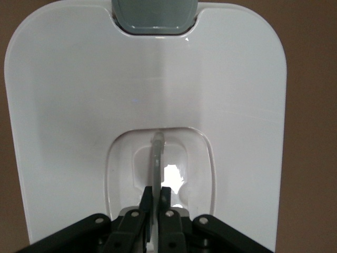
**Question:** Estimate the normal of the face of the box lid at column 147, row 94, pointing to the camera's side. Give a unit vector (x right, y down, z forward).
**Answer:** x=0.08, y=0.16, z=-0.98

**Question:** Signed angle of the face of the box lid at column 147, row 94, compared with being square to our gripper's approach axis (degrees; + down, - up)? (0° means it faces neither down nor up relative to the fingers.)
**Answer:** 5

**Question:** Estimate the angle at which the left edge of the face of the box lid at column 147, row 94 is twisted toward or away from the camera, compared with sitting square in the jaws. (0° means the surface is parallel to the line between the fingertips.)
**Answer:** 5 degrees toward

